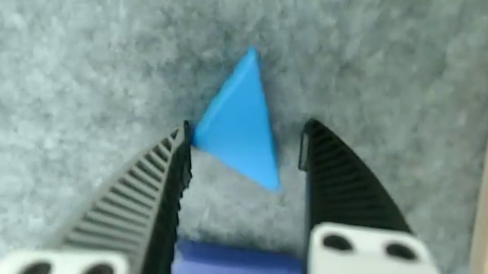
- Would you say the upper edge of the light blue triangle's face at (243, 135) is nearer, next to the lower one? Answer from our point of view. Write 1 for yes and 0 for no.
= 1
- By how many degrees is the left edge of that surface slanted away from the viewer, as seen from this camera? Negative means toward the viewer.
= 4
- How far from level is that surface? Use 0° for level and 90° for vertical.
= 9 deg
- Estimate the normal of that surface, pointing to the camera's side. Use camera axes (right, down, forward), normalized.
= x=-0.06, y=0.46, z=-0.89
